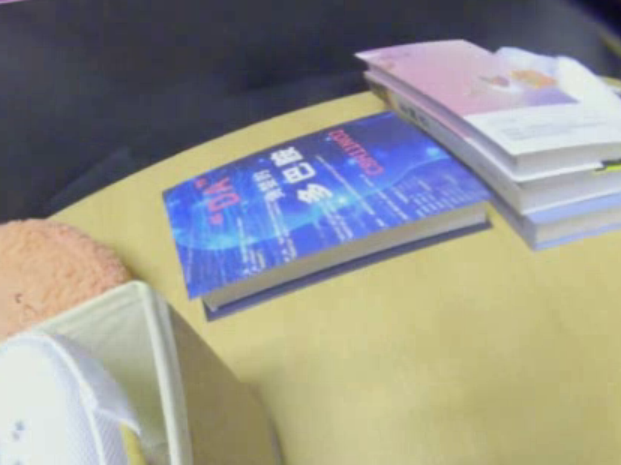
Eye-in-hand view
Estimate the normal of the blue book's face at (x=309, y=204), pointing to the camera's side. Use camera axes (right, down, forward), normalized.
[-0.27, -0.67, -0.69]
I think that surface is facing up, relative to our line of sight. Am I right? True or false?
true
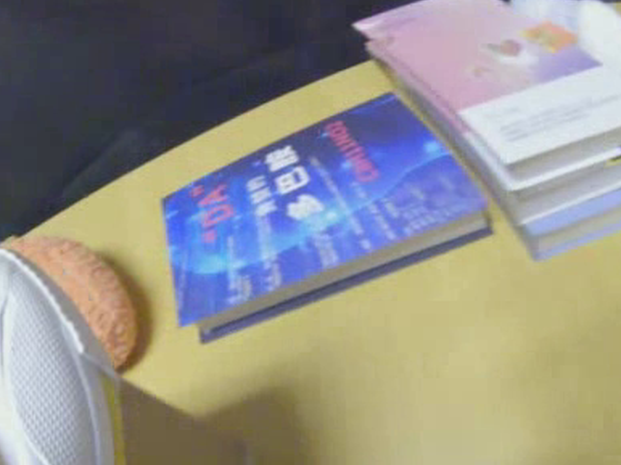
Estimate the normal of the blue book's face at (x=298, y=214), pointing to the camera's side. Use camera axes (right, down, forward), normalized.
[-0.38, -0.56, -0.74]
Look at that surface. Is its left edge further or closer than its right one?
further
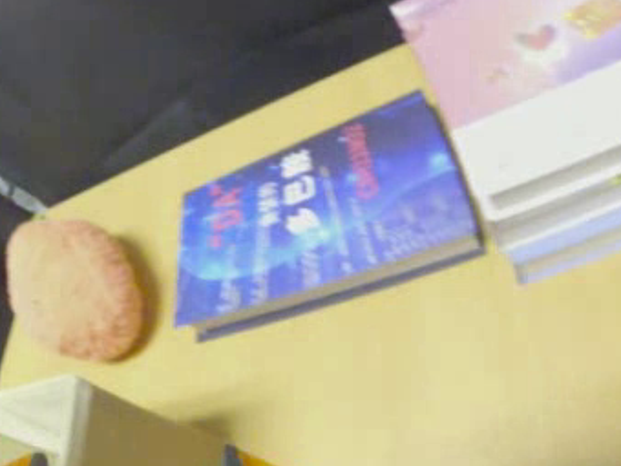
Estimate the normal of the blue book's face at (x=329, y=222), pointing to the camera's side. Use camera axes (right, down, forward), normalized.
[-0.49, -0.50, -0.71]
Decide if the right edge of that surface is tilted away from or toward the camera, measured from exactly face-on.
toward
